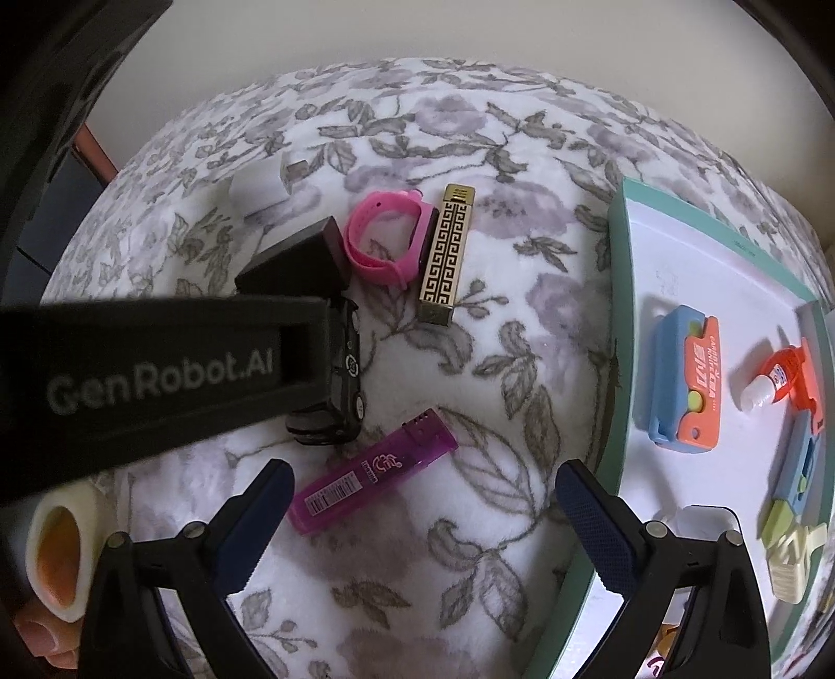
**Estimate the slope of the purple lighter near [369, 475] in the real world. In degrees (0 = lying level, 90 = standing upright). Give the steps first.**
Ends: right [445, 424]; left [291, 523]
Axis, left to right (right, down, forward): (0.82, -0.55, 0.14)
Up: (-0.12, -0.38, -0.92)
Result: 1 degree

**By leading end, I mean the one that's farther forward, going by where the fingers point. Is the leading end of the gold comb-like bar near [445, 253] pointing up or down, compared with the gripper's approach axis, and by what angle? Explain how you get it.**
Ends: upper [460, 184]; lower [431, 323]
Axis, lower to upper (right, down, forward): (0.20, -0.91, 0.37)
Fingers: (0.02, -0.17, 0.99)
Result: 58 degrees up

